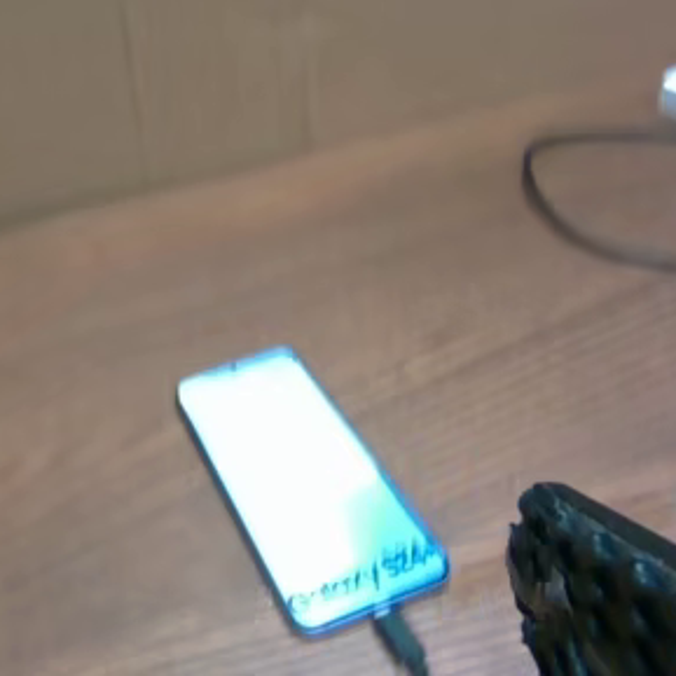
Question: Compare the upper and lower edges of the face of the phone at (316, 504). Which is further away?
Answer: the upper edge

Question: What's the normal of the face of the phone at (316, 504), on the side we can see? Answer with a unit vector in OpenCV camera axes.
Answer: (0.00, -0.75, -0.66)

